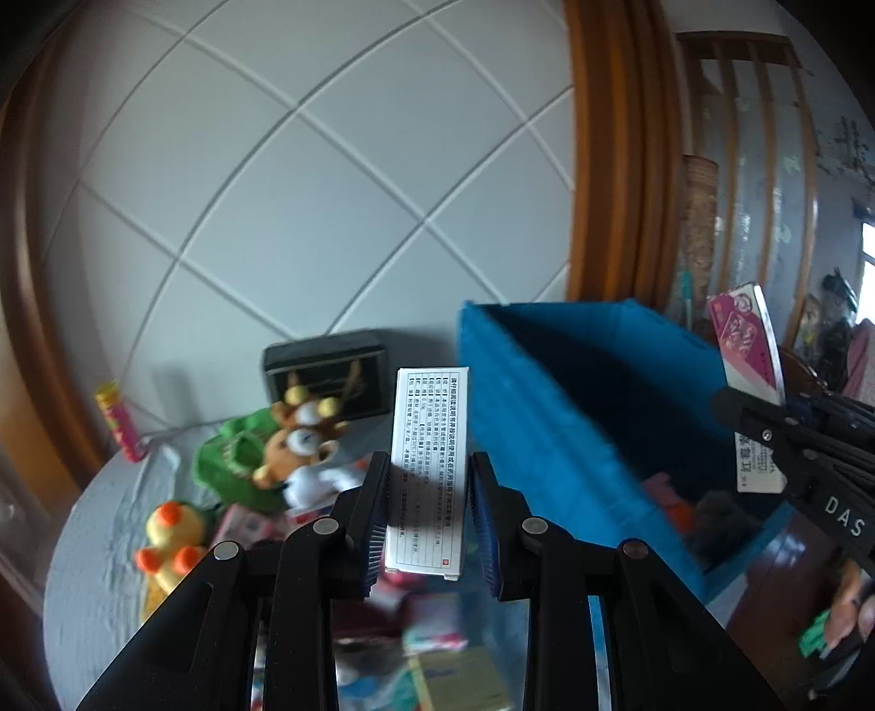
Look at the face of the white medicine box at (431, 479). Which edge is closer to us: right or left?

Right.

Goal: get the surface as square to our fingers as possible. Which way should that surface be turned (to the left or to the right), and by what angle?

Turn it right by 14 deg.

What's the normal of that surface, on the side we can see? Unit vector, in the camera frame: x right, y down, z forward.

[-0.18, -0.38, -0.91]

